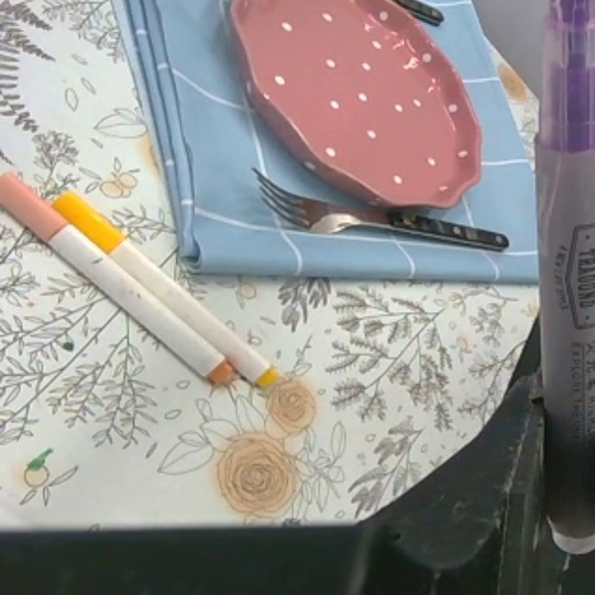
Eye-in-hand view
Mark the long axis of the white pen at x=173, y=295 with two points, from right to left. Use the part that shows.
x=273, y=382 and x=60, y=197
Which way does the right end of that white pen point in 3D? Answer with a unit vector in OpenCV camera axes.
x=0.70, y=0.70, z=0.11
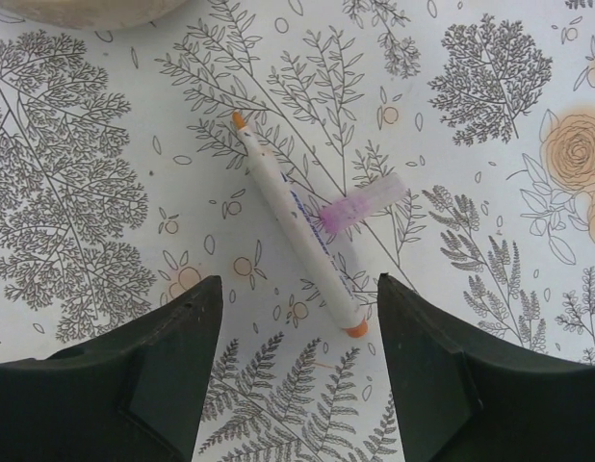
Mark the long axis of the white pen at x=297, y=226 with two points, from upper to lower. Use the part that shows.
x=233, y=114 and x=360, y=337
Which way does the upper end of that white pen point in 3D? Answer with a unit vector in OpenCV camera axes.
x=-0.49, y=-0.86, z=-0.10
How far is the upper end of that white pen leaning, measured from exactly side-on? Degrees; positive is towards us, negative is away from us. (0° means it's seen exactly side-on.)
6
